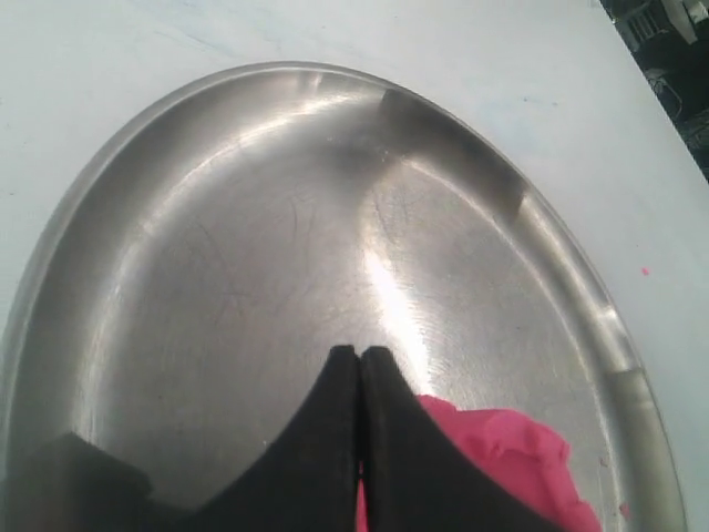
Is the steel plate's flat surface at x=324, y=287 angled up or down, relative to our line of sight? Up
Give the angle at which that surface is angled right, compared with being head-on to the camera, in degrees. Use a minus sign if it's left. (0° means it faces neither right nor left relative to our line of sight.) 36
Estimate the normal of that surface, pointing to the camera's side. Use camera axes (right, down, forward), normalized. [0.59, -0.38, -0.71]
